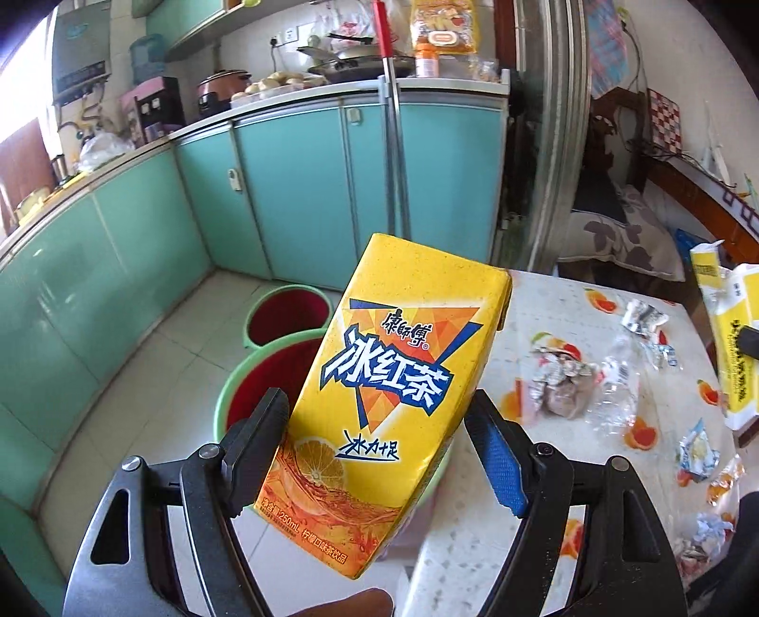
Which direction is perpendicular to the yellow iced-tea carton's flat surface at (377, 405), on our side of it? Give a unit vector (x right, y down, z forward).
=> x=-0.28, y=-0.28, z=-0.92
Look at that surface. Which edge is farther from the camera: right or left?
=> left
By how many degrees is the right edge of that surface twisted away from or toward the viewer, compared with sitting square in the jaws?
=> 18° toward
